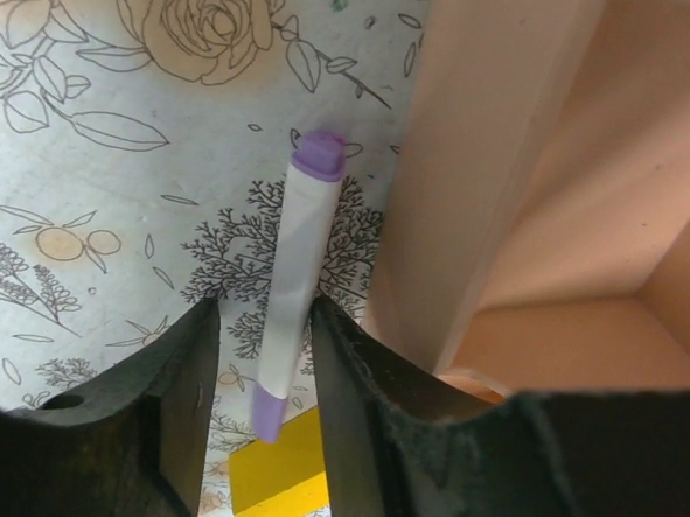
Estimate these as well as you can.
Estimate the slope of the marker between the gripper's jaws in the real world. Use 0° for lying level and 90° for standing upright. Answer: 0 deg
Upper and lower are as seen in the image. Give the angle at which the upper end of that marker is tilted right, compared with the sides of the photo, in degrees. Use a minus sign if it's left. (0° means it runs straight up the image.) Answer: 11
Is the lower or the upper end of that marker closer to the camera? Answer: upper
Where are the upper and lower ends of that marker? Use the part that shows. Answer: 322,132 and 262,441
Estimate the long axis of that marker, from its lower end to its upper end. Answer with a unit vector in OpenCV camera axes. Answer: x=0.20, y=-0.74, z=-0.64
